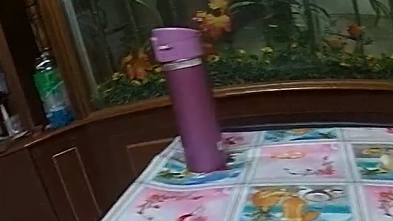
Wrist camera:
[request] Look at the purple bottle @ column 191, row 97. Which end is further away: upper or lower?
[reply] the lower end
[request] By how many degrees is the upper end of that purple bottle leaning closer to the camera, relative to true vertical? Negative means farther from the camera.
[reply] 1
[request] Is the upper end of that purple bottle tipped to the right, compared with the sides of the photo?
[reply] no
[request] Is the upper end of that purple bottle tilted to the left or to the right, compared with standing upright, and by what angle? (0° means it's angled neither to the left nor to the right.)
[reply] 2° to the left
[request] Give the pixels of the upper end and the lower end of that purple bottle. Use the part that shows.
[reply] column 173, row 25 and column 206, row 172
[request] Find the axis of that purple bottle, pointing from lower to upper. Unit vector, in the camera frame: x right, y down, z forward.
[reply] [-0.19, -0.96, -0.21]
